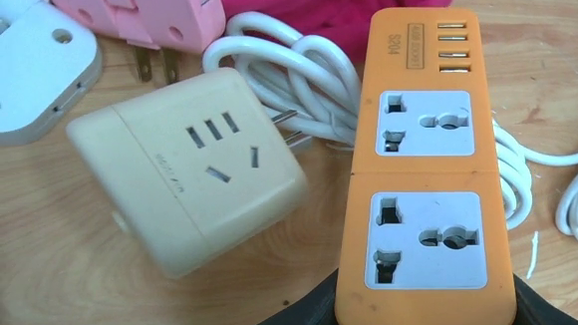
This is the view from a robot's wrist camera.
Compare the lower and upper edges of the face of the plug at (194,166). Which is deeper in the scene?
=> the upper edge
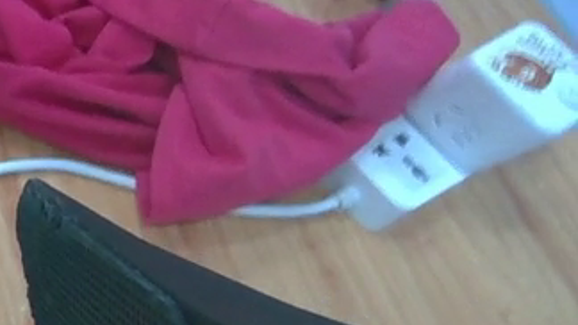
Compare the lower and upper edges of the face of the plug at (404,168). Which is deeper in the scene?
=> the upper edge
